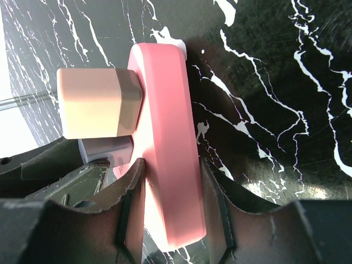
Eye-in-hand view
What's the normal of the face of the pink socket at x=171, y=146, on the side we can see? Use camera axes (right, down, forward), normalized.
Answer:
(0.25, -0.01, -0.97)
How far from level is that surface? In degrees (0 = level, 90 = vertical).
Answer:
65 deg
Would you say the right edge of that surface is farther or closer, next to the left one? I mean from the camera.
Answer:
farther
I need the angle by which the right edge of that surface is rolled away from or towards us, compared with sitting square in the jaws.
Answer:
away by 15 deg
